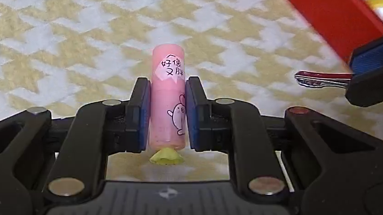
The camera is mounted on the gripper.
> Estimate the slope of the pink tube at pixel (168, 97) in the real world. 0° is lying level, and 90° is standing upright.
8 degrees
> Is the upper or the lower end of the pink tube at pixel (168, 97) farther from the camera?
The upper end
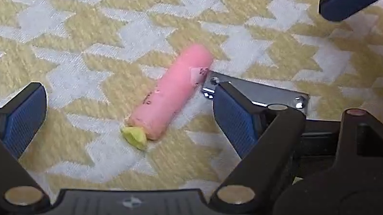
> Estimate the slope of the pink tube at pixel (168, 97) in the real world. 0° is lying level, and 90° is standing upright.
0 degrees
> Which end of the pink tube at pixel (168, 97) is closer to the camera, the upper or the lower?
The lower end
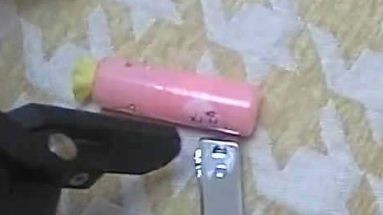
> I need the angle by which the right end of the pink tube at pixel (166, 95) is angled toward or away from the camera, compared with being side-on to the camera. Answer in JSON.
{"direction": "toward", "degrees": 9}
